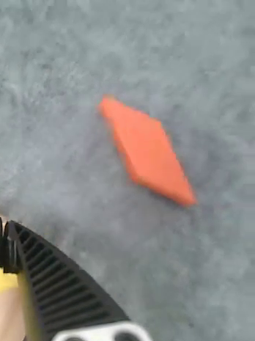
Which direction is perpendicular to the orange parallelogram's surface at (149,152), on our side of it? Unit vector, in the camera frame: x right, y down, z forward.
(0.43, -0.26, -0.86)
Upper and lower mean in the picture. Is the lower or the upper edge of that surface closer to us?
The lower edge
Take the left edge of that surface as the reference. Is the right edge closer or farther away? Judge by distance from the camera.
Farther away
